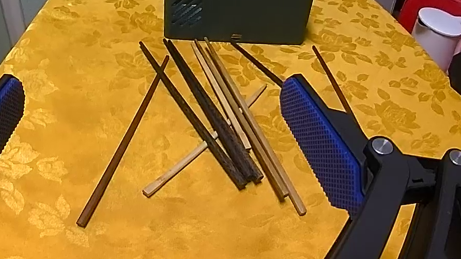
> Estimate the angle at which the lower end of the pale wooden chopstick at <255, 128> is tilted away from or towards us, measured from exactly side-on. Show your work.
Ends: lower <303, 214>; upper <204, 40>
Axis, upper to lower (right, down, forward): [0.36, 0.73, -0.57]
Result: Towards by 37°
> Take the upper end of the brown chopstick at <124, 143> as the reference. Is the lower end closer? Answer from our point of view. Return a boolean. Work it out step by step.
Ends: lower <79, 226>; upper <167, 57>
Axis, upper to lower (right, down, forward): [-0.11, 0.73, -0.67]
Result: True
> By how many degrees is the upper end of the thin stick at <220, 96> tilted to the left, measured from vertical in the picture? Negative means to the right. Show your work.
Ends: upper <191, 42>; lower <249, 150>
Result: 28
